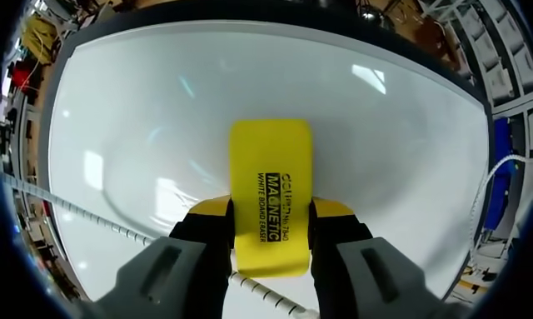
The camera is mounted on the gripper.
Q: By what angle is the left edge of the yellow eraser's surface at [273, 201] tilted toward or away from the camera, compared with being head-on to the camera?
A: Toward by 4 degrees
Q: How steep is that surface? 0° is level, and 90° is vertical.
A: 0 degrees
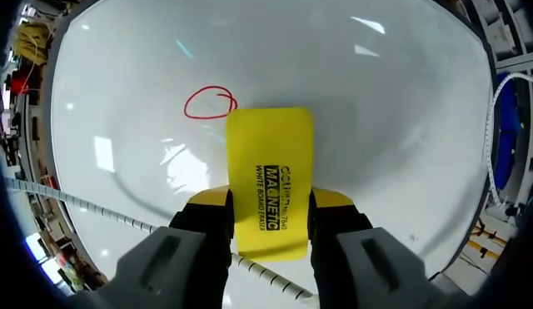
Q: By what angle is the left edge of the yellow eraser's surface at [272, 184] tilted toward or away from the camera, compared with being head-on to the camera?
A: 0 degrees
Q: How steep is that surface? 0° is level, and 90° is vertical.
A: 1 degree
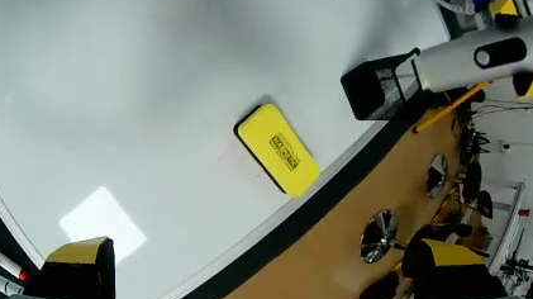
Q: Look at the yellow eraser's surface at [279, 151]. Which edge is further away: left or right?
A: Right
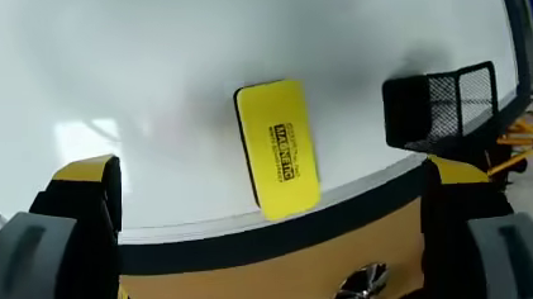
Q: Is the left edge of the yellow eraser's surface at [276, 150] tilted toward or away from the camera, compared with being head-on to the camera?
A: Toward
